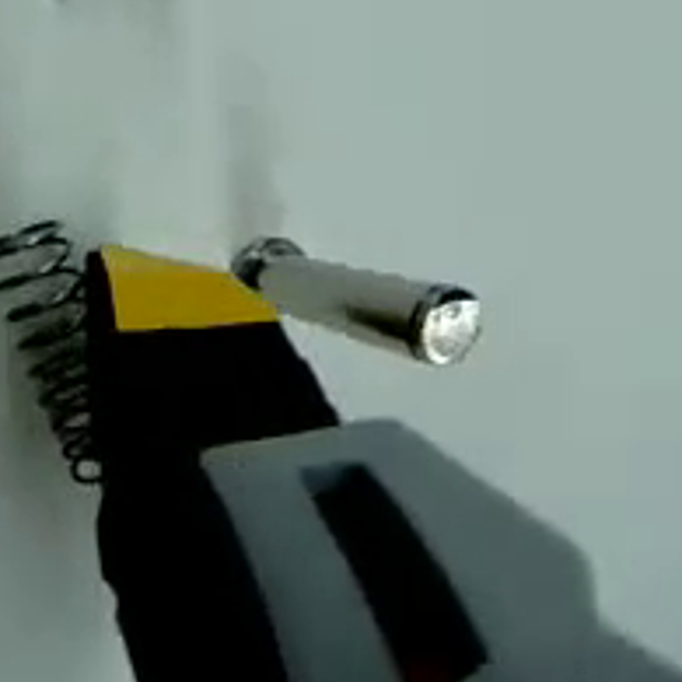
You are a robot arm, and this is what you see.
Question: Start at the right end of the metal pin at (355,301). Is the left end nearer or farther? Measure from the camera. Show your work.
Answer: Ends: left (235,257); right (476,339)
Axis, right to left (right, down, forward): [-0.54, -0.27, 0.80]
Result: Farther.

